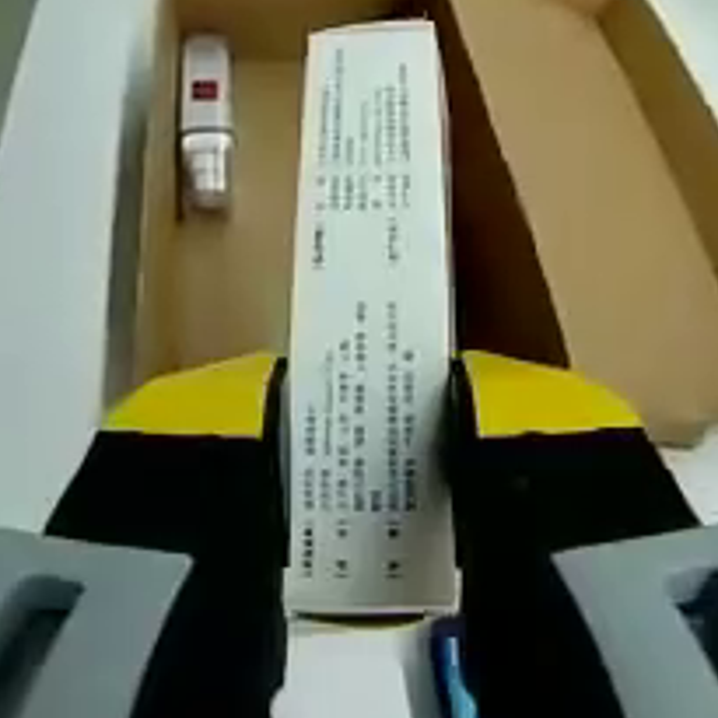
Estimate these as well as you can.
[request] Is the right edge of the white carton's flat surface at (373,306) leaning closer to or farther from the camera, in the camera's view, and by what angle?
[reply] 3° closer to the camera
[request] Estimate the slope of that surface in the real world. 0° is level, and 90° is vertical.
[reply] 11°
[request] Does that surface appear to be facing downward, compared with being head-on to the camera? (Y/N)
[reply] N
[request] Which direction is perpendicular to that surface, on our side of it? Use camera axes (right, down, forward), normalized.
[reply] (-0.07, -0.25, -0.97)
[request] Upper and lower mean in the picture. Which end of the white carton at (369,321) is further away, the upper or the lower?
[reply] the upper end
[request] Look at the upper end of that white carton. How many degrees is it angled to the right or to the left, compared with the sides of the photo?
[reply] 1° to the right
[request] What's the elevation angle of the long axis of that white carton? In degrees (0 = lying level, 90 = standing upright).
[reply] 8°
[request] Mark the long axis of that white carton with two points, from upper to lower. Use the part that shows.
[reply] (375,21) and (363,616)
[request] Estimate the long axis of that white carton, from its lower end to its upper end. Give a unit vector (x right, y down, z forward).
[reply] (0.03, -0.97, 0.25)
